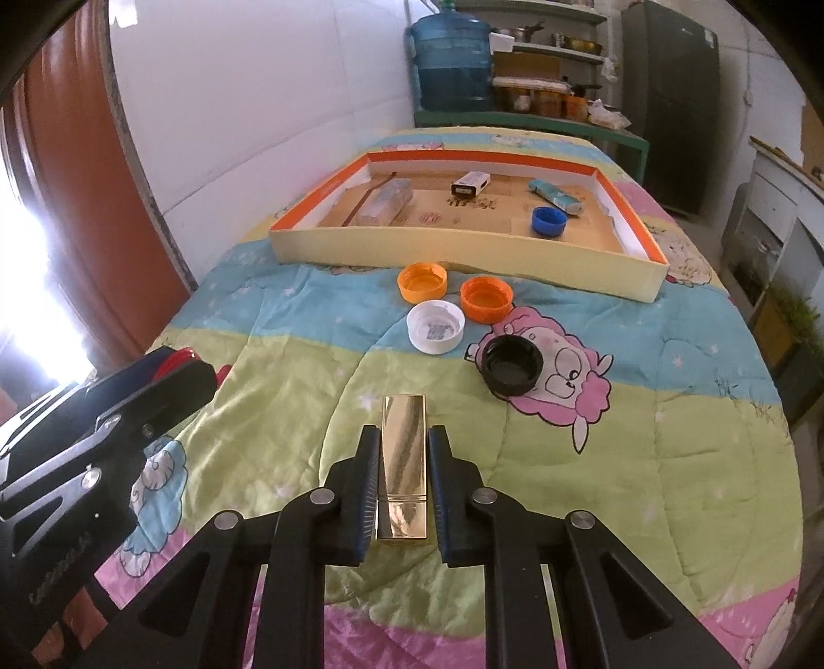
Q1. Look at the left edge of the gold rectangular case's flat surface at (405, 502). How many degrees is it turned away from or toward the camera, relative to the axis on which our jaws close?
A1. away by 3 deg

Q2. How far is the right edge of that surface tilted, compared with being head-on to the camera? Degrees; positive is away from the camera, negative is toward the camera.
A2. -3

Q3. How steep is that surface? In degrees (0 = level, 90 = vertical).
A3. 8 deg

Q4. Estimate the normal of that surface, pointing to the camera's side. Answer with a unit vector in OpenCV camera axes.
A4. [-0.04, -0.59, -0.81]

